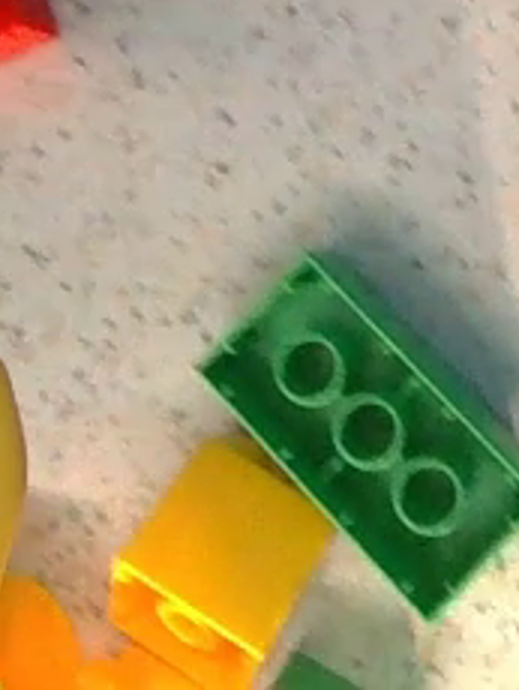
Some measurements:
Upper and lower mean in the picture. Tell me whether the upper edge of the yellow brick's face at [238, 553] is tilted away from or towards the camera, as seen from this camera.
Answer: away
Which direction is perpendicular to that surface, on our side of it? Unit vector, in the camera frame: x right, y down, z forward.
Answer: [0.11, -0.48, -0.87]
